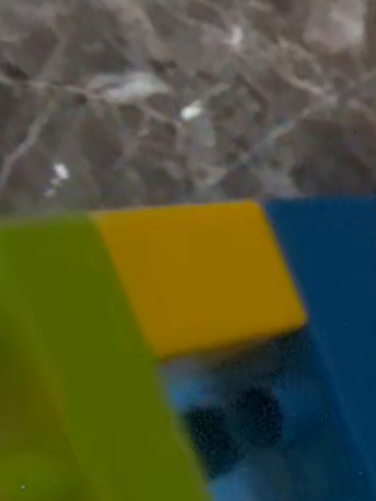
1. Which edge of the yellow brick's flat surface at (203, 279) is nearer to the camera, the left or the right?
Left.
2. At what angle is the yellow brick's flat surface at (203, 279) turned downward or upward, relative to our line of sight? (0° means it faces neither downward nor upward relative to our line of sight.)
23 degrees up.
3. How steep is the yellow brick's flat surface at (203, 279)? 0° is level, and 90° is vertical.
85 degrees.
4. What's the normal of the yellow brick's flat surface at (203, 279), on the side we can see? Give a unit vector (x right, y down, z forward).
x=0.53, y=-0.35, z=-0.78
